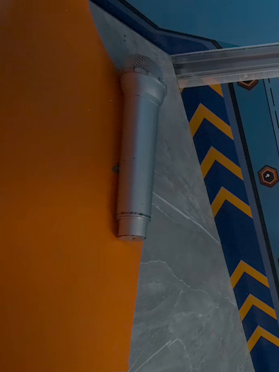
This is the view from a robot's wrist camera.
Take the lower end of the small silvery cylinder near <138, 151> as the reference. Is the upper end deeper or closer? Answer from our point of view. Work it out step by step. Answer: Ends: upper <146, 56>; lower <131, 240>
Axis, lower to upper (right, down, forward): (0.10, -0.92, 0.38)
Result: deeper
